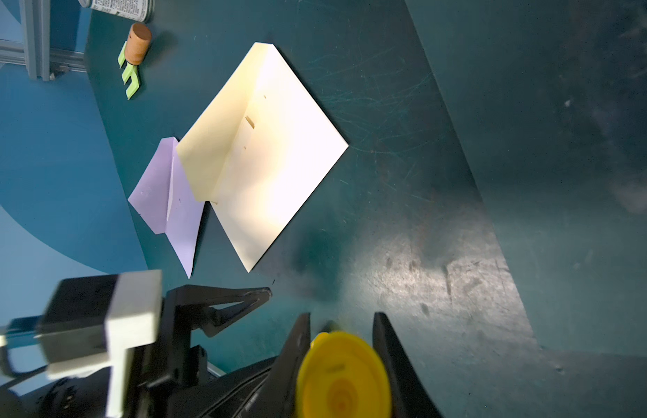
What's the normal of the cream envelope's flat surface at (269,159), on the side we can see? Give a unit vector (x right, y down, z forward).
[-0.61, 0.25, -0.75]
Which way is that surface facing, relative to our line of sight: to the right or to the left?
left
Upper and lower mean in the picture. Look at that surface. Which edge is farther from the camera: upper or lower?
lower
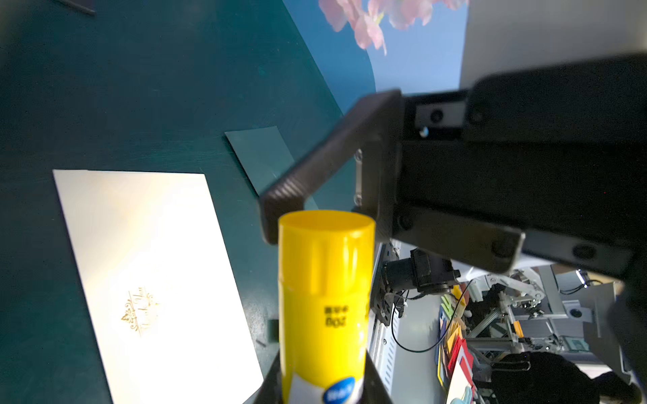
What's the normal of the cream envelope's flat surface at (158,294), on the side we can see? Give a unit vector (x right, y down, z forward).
[0.76, -0.31, -0.57]
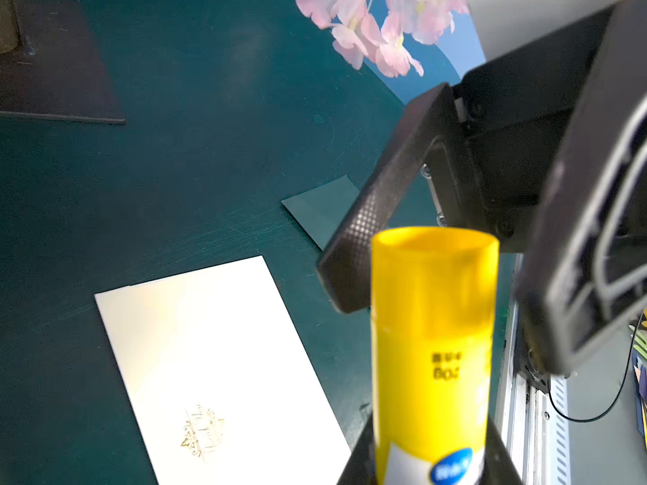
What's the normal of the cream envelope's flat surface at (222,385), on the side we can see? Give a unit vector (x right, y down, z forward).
[0.36, -0.48, -0.80]
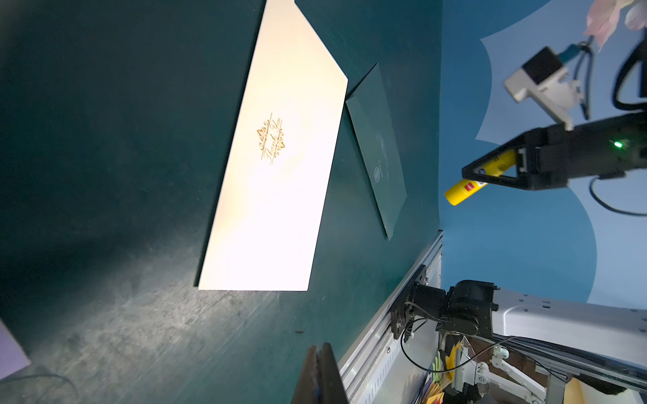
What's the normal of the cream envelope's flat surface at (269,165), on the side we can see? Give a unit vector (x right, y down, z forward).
[0.78, 0.05, -0.63]
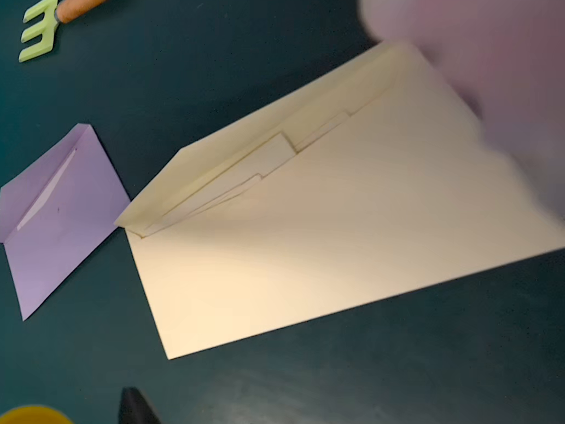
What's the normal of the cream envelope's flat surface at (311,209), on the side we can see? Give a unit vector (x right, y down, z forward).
[-0.34, -0.06, -0.94]
